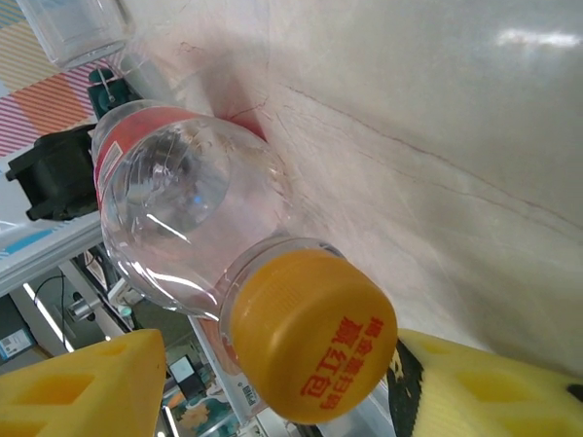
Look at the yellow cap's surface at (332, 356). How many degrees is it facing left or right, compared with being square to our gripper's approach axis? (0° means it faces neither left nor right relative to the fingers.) 20° right
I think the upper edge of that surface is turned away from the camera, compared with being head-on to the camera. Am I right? no
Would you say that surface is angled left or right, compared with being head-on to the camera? right
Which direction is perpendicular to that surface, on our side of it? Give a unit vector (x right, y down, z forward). (0.39, 0.30, -0.87)
